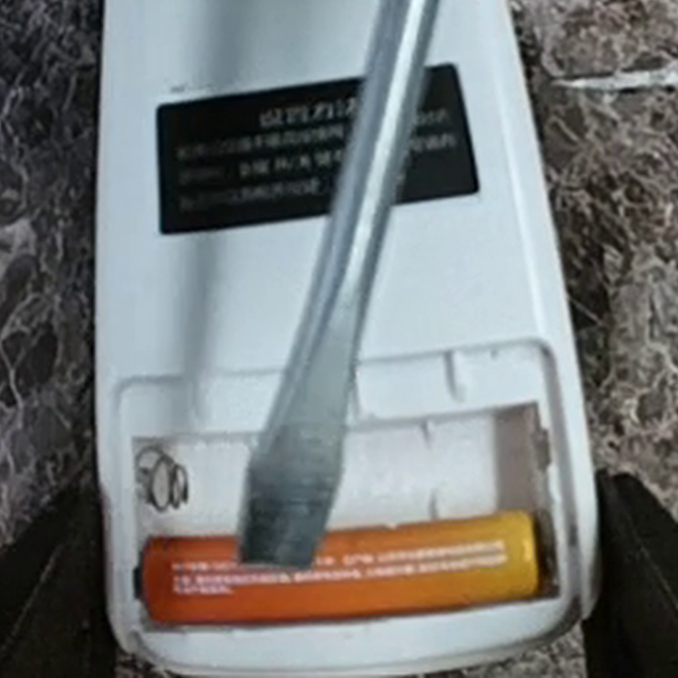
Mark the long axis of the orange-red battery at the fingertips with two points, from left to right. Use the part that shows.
141,595 and 538,546
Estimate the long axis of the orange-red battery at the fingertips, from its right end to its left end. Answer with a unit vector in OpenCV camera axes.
(-0.99, 0.14, 0.04)
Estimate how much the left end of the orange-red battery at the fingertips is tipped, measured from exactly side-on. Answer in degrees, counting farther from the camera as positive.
5
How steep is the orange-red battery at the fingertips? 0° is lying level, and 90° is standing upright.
6 degrees
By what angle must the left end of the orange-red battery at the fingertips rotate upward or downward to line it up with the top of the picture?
turn it up by 7 degrees
